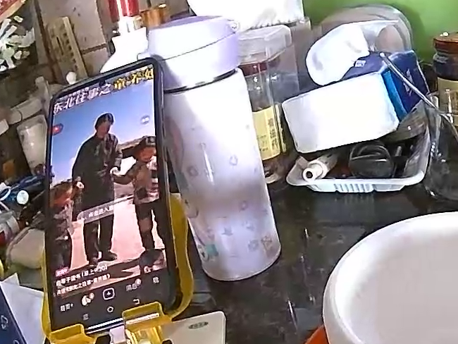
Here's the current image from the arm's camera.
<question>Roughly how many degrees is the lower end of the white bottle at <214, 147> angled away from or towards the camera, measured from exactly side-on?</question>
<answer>Away from the camera by 19°</answer>
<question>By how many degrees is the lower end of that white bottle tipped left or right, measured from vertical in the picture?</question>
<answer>Right by 12°</answer>
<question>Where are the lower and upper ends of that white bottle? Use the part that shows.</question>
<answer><244, 278> and <191, 17></answer>
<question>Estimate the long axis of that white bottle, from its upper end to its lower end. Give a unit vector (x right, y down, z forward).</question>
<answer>x=0.21, y=0.91, z=0.35</answer>
